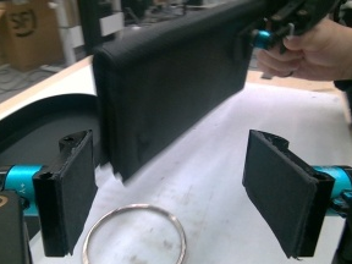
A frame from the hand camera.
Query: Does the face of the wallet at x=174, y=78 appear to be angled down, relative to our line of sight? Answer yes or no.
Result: Yes
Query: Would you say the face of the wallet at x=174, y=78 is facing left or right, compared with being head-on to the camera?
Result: Right
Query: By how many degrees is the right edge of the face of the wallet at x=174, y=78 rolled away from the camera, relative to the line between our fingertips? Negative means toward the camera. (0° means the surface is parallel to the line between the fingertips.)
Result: 46
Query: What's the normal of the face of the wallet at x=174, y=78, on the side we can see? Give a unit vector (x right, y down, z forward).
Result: [0.78, 0.36, -0.52]
